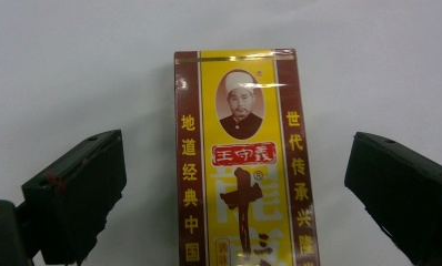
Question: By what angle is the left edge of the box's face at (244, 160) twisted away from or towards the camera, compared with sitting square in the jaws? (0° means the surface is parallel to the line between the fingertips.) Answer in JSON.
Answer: {"direction": "towards", "degrees": 2}

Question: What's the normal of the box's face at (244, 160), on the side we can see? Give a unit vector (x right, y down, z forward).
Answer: x=0.06, y=-0.19, z=-0.98

